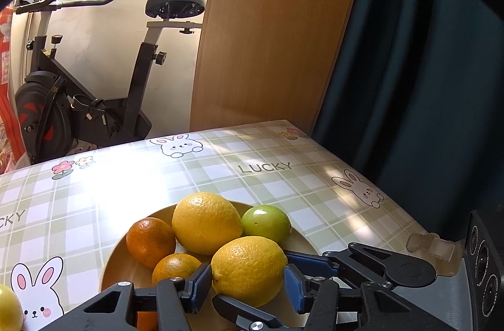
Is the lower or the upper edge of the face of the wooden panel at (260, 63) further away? Lower.
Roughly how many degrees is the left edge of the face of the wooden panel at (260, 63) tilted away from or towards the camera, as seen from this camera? 5 degrees towards.
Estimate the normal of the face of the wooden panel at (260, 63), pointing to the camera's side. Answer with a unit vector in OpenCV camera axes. (0.05, 0.56, -0.83)
